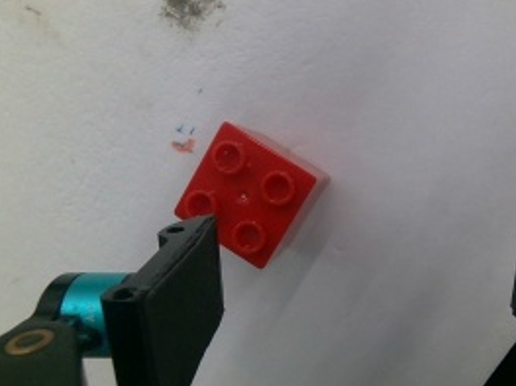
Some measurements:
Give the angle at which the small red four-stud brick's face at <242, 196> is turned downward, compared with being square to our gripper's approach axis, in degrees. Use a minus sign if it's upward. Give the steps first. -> Normal (right, down, forward): [-0.25, -0.01, -0.97]
Fingers: [0.15, -0.25, 0.96]
Result: -15
